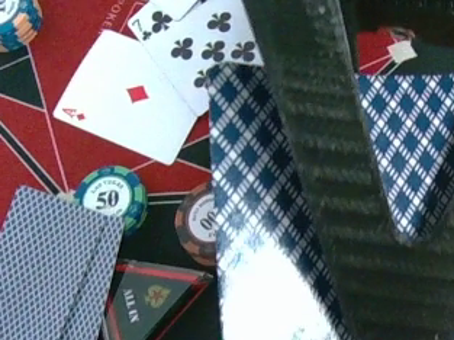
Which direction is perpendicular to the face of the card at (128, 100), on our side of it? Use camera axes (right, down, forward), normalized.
x=-0.46, y=-0.44, z=-0.78
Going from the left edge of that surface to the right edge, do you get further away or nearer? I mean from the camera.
nearer
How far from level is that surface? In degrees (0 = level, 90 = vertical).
1°
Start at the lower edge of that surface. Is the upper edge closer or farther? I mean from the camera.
farther
